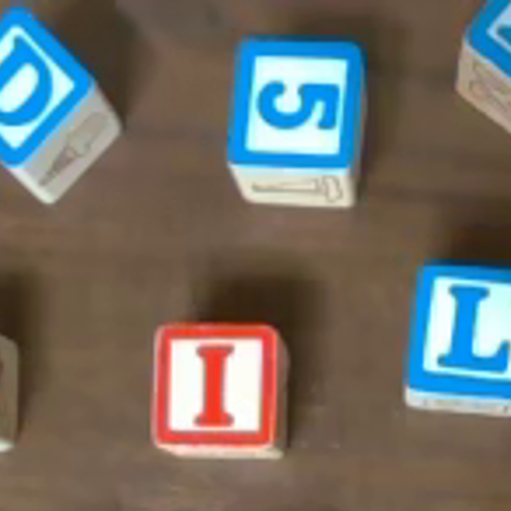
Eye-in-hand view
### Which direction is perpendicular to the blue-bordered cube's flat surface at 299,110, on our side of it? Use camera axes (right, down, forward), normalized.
(-0.15, -0.25, -0.96)

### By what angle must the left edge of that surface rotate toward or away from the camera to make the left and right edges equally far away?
turn it 7° toward the camera

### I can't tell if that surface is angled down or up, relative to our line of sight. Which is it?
up

